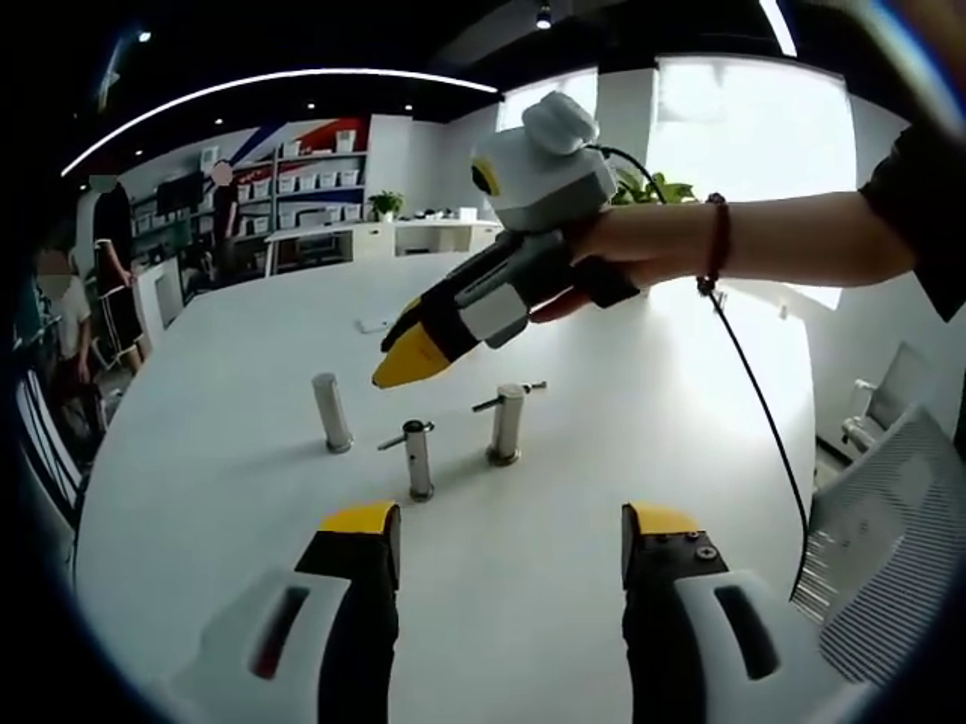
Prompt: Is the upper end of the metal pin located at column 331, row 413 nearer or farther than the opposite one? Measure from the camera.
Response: Nearer

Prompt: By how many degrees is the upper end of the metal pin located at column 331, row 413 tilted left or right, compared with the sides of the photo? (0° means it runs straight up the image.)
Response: Left by 15 degrees

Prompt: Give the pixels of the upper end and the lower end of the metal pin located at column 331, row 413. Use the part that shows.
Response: column 321, row 373 and column 343, row 452

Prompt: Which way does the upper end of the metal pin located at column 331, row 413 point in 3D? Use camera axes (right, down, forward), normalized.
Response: [0.04, -0.88, -0.46]

